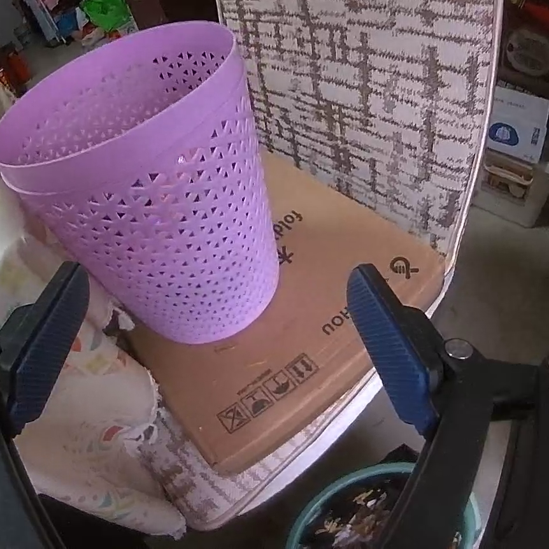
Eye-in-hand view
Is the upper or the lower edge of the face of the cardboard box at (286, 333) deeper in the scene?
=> upper
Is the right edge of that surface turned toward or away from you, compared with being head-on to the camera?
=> toward
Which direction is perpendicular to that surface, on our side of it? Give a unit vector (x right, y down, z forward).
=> (-0.19, -0.54, -0.82)
